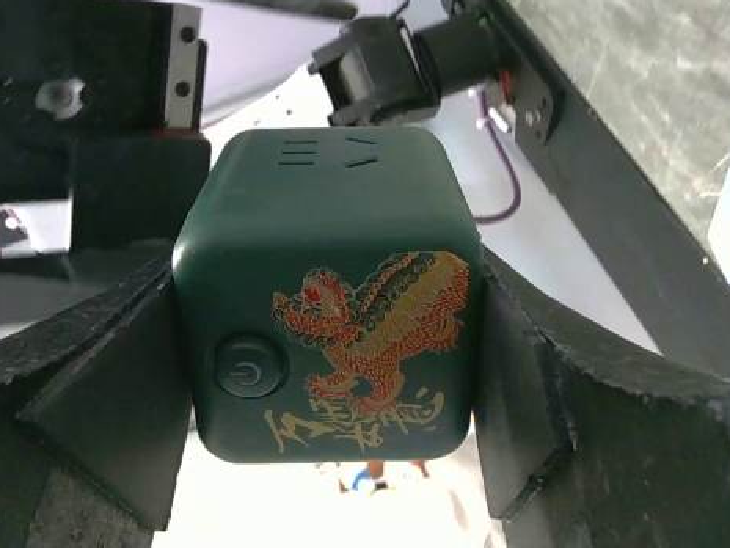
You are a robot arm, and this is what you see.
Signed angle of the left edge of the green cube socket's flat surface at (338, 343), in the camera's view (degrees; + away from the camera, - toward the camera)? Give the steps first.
Normal (right, down, forward): (-0.04, 0.46, -0.89)
Result: 6
